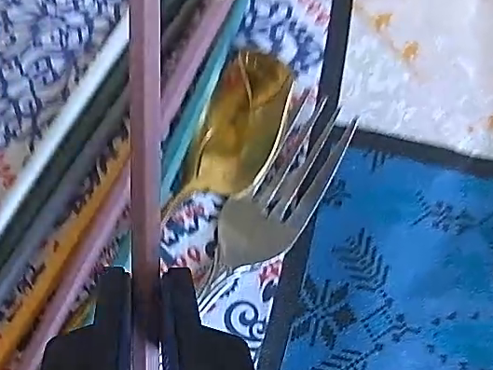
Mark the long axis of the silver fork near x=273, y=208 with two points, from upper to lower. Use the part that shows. x=351, y=112 and x=192, y=302
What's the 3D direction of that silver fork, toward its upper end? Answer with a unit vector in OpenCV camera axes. (0.65, -0.75, 0.16)
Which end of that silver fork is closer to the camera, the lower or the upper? lower
